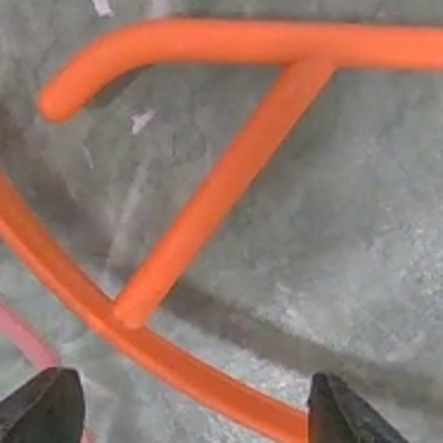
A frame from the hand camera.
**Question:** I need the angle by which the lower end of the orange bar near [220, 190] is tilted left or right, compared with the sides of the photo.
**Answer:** 37° left

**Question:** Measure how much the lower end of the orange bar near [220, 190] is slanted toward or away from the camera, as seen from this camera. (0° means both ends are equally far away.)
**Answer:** 14° away from the camera

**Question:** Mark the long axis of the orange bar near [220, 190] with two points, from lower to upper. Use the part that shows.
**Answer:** [121, 322] and [320, 54]

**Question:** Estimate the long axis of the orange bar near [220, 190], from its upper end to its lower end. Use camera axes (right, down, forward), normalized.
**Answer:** (-0.58, 0.77, 0.26)

